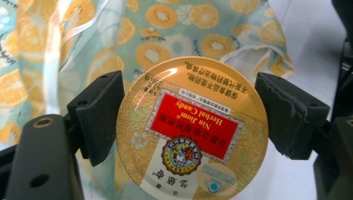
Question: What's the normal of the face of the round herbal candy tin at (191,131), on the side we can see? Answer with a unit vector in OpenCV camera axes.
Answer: (-0.02, -0.02, -1.00)

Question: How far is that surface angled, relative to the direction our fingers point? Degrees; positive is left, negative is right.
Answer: 1

